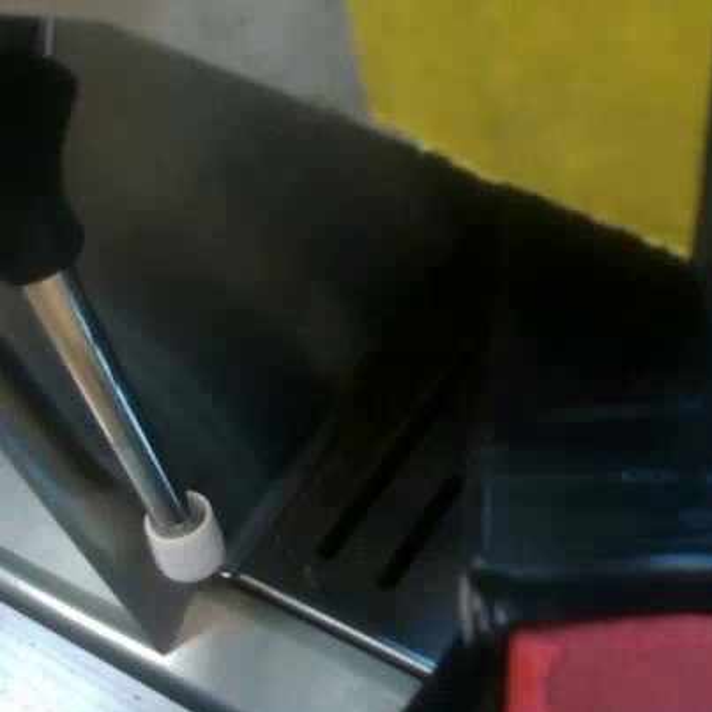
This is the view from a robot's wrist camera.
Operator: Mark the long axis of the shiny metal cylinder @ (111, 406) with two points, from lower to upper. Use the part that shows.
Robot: (175, 527) and (44, 278)
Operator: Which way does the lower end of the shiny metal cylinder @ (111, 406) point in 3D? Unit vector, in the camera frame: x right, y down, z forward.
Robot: x=0.13, y=0.64, z=0.75
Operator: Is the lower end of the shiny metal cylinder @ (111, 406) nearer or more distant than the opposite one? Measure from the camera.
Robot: More distant.
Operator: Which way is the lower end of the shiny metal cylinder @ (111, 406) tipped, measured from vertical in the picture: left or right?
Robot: Right.
